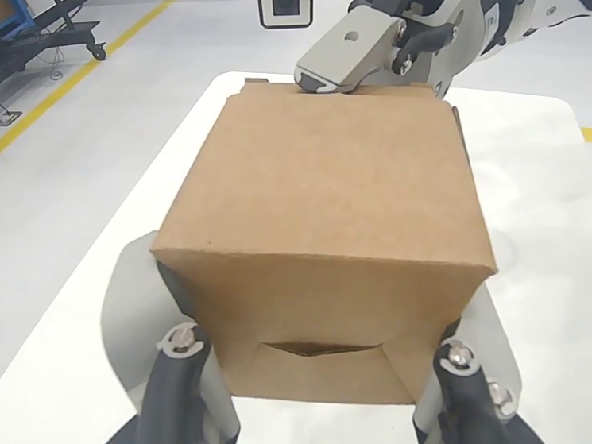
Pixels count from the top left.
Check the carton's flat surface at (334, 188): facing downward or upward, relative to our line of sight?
Up.
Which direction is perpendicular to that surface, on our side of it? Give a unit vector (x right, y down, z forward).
(-0.06, -0.70, -0.71)
